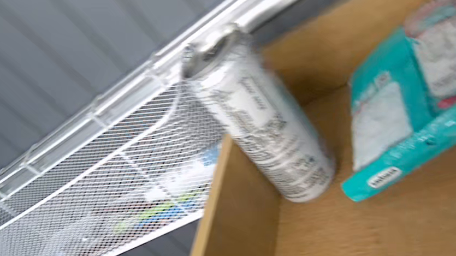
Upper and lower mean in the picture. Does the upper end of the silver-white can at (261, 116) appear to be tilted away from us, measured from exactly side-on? No
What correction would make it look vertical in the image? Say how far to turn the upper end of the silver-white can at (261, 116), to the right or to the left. Turn it 38° right
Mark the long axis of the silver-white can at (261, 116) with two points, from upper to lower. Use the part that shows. (201, 39) and (322, 193)
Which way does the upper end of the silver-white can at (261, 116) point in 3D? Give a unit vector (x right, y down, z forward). [-0.61, -0.66, -0.43]
